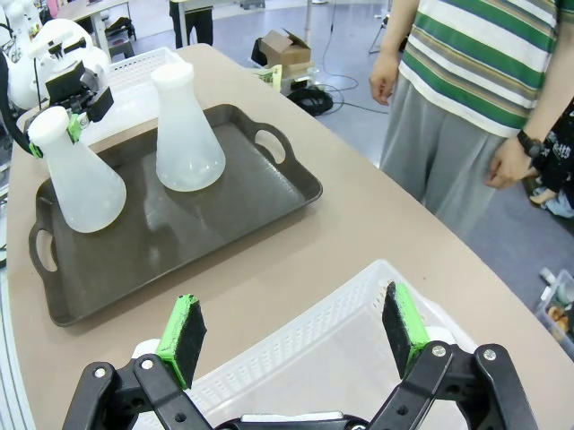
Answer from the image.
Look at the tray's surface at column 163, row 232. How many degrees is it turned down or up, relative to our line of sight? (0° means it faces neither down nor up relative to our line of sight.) 39° up
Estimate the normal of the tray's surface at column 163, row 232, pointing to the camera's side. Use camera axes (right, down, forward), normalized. x=0.02, y=-0.65, z=-0.76
